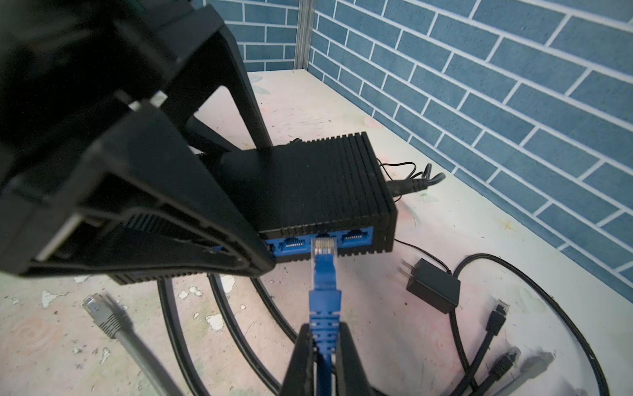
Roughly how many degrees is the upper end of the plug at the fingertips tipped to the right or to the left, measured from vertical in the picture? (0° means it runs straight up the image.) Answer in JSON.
{"direction": "none", "degrees": 0}
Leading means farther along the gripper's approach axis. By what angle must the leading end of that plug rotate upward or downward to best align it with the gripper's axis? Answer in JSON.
{"turn": "down", "degrees": 32}
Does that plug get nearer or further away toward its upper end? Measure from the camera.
further away
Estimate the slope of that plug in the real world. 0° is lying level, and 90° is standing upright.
12°
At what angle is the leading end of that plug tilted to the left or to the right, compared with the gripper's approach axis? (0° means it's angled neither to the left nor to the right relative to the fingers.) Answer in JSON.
{"direction": "right", "degrees": 1}
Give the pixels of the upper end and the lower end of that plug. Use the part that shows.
(324, 237) and (325, 395)
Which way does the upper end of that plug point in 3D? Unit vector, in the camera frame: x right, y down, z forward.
[0.02, -0.84, 0.55]
